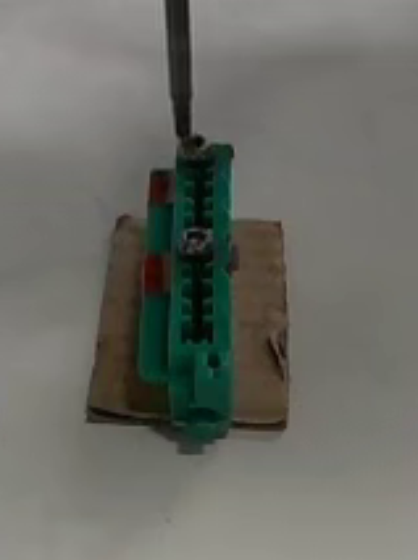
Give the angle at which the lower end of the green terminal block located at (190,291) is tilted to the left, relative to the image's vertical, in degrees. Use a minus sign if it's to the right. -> -1
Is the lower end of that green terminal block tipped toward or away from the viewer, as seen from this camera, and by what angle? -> 41 deg toward
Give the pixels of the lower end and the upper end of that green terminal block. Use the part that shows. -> (191,440) and (188,140)
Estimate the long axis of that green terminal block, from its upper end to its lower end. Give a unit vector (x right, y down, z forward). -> (0.02, 0.76, -0.65)
